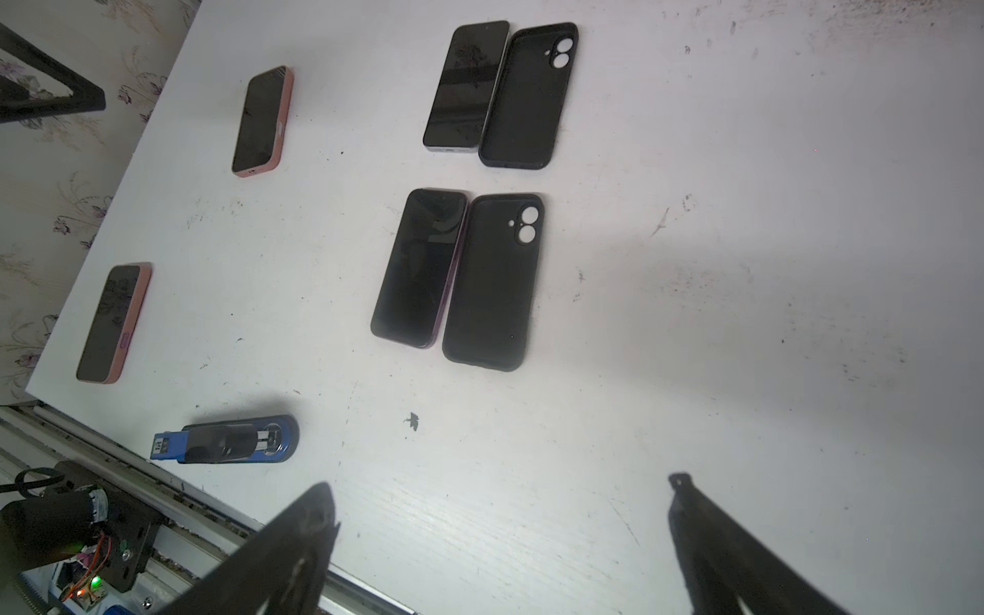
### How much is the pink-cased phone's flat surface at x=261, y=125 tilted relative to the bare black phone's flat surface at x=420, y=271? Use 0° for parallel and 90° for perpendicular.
0 degrees

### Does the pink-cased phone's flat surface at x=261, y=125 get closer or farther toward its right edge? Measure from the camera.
closer

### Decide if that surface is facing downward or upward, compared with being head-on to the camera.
upward

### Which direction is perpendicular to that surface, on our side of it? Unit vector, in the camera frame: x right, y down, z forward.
[-0.31, -0.23, -0.92]

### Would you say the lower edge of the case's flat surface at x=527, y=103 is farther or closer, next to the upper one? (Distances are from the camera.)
closer

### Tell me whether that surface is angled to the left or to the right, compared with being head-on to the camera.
to the left

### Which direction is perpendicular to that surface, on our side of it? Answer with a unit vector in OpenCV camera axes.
[-0.31, -0.26, -0.91]

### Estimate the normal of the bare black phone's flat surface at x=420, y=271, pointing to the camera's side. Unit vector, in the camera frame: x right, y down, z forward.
[-0.32, -0.23, -0.92]

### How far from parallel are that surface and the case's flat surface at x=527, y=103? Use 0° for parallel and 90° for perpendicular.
2 degrees

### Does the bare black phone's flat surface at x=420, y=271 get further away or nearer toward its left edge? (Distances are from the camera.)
further away

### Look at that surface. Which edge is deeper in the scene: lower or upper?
the upper edge

